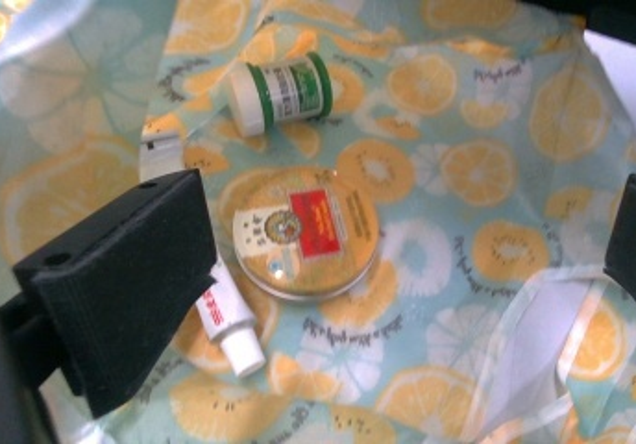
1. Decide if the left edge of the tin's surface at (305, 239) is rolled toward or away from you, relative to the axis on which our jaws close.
toward me
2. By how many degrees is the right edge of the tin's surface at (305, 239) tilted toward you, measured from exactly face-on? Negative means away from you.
-2
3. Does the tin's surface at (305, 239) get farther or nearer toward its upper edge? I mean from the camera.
farther
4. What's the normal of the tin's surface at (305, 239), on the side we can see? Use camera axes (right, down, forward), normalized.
[0.05, -0.49, -0.87]
